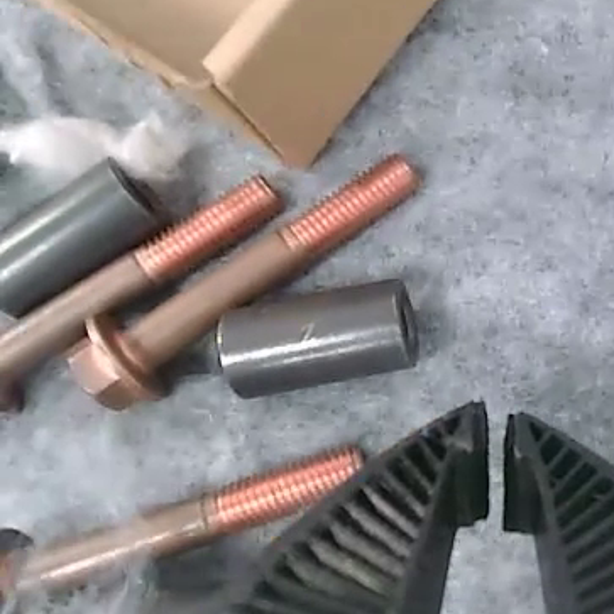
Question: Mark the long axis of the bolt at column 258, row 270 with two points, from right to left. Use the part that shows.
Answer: column 414, row 170 and column 80, row 385

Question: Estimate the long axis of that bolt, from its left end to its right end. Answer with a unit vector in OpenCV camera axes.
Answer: [0.81, -0.57, -0.12]

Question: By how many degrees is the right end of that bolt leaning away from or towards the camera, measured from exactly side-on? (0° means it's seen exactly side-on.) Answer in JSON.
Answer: {"direction": "towards", "degrees": 8}

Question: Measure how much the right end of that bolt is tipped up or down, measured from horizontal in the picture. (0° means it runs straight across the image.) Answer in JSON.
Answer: {"direction": "up", "degrees": 33}

